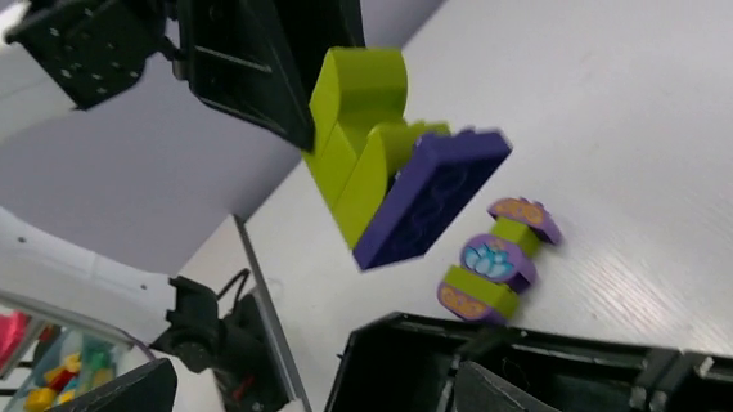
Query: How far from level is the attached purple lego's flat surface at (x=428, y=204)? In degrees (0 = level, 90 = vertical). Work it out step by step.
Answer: Normal (right, down, forward): [0.39, 0.76, -0.52]
Up: [-0.62, -0.50, -0.61]
Result: 72 deg.
